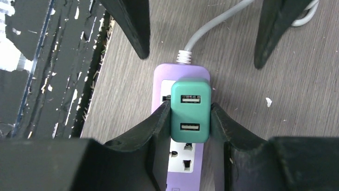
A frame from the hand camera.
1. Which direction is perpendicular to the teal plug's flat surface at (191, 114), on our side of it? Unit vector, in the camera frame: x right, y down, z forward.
x=-0.11, y=0.11, z=-0.99
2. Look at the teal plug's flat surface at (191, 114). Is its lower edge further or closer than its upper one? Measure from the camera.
further
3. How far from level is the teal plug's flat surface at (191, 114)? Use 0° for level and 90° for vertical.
4°
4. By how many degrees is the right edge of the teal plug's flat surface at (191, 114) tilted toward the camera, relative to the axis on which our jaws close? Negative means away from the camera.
-1
